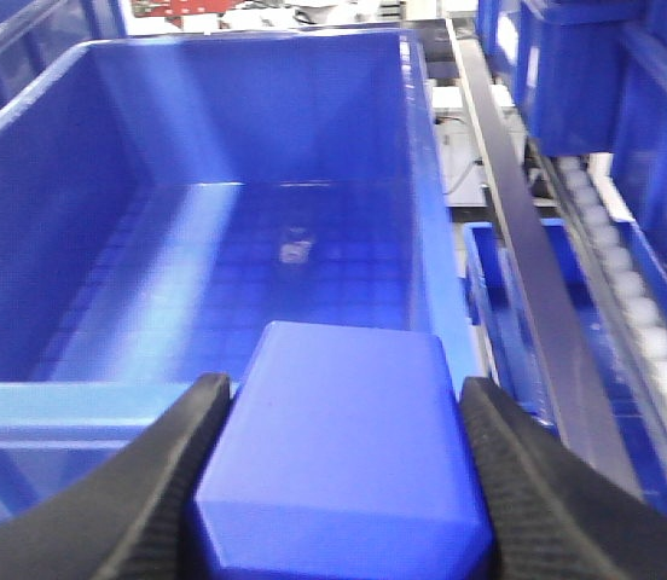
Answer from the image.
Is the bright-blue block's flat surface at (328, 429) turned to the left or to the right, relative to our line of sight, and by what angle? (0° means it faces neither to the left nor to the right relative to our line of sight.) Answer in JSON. {"direction": "right", "degrees": 4}
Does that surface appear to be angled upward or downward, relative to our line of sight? Up
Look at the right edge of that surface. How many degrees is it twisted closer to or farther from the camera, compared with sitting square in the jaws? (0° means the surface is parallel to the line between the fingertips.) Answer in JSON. {"direction": "farther", "degrees": 2}
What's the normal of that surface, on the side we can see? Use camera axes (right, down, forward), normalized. x=0.05, y=-0.90, z=-0.44
